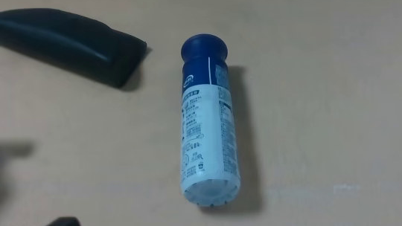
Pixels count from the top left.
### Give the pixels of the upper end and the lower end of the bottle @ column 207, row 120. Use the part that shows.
column 202, row 34 and column 212, row 206

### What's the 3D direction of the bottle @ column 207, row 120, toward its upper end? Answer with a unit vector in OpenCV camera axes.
x=-0.03, y=-0.77, z=0.63

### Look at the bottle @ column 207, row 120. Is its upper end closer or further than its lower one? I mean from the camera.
Further

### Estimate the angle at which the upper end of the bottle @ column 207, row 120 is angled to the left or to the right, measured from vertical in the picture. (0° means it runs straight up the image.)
3 degrees left

